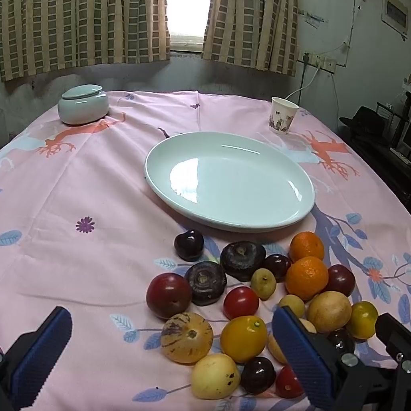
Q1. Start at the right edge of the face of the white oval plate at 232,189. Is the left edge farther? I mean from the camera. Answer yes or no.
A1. no

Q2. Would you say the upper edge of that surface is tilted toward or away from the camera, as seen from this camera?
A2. away

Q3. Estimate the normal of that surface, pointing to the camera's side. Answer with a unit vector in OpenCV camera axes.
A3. (0.12, -0.76, -0.64)

